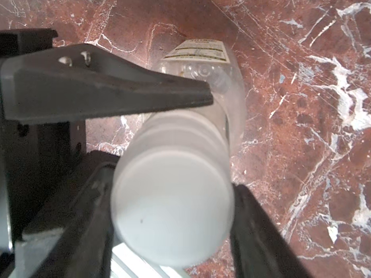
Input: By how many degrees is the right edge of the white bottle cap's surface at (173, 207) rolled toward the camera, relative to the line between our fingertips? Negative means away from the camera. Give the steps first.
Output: Normal (right, down, forward): x=0.03, y=0.39, z=-0.92
Line between the fingertips: x=1.00, y=0.00, z=0.05
Result: 1
